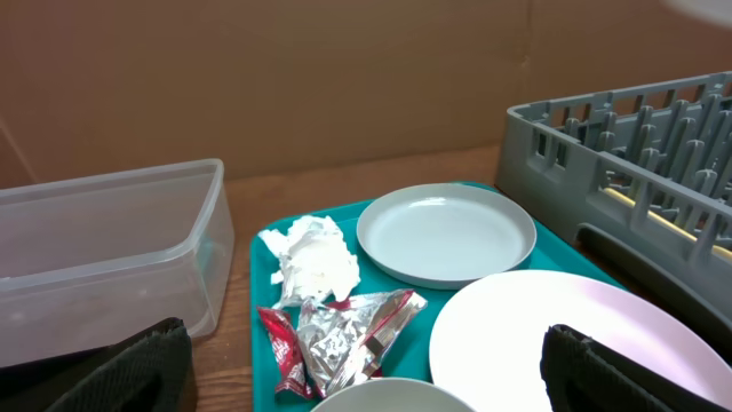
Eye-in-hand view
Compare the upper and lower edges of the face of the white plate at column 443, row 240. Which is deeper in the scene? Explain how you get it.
Normal (right, down, forward): (-0.09, -0.85, -0.52)
Result: The upper edge

